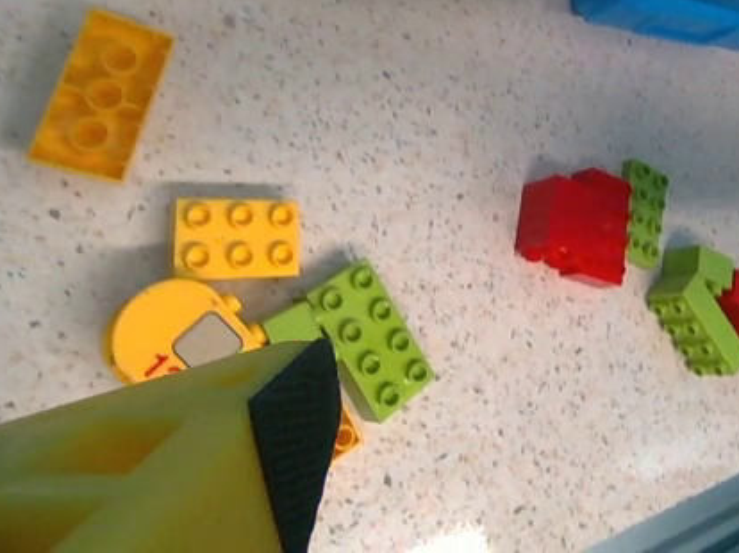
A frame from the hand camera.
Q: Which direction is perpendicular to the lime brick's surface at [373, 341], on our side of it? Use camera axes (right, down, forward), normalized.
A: [0.40, -0.09, -0.91]
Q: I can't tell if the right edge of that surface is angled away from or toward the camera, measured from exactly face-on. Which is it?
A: away
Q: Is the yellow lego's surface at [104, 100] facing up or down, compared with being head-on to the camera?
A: up
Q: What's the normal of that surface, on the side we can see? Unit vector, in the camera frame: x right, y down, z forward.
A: [0.42, -0.07, -0.90]
